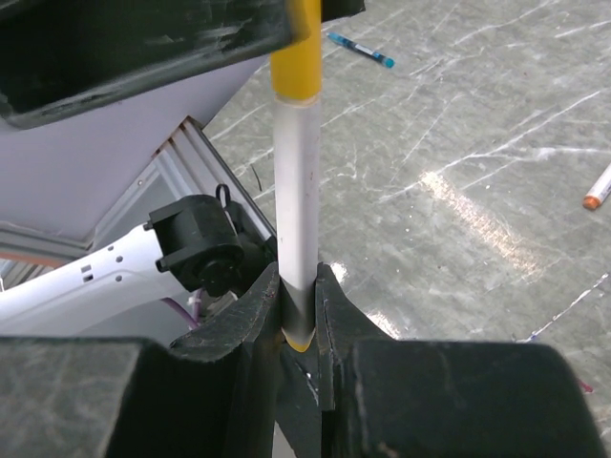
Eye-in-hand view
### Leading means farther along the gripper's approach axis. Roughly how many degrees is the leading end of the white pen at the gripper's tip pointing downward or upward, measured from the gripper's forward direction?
72 degrees upward.

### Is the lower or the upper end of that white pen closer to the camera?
The upper end.

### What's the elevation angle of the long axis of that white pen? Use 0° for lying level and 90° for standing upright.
43 degrees.

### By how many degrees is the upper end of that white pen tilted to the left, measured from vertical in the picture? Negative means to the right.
1

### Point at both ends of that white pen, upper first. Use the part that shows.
(295, 0) and (300, 350)

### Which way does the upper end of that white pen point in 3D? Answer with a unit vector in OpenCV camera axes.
[0.00, -0.84, -0.54]

